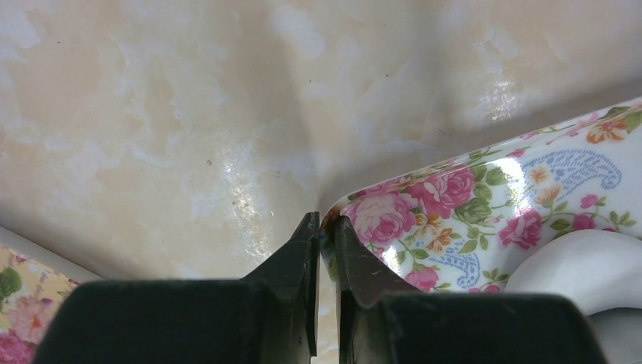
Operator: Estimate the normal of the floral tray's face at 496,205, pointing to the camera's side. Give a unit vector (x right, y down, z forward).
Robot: [-0.15, 0.26, -0.96]
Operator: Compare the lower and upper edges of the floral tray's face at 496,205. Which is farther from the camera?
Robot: Lower.
